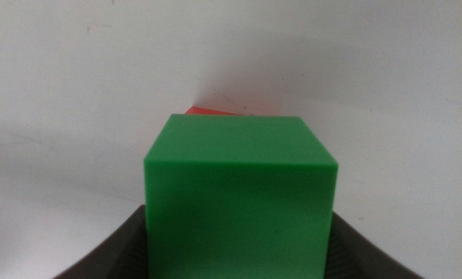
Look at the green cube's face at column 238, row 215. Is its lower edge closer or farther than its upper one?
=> Farther
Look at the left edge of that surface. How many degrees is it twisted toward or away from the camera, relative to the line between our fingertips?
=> Away from the camera by 2°
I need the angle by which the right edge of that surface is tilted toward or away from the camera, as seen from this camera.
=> Away from the camera by 1°
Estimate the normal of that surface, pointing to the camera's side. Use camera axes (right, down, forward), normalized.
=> x=0.00, y=0.21, z=-0.98
